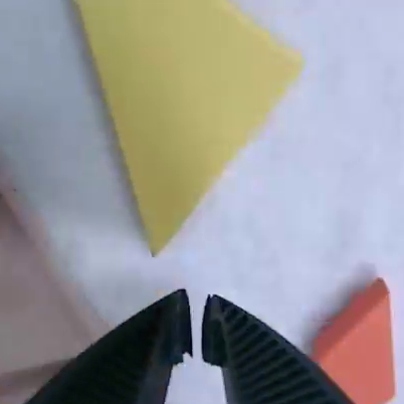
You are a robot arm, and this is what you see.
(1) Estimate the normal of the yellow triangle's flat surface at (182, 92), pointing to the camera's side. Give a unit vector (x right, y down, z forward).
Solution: (-0.03, 0.45, -0.89)
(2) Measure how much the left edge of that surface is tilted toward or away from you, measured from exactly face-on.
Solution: 4° away from me
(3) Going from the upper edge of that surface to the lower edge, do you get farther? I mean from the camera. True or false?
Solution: True
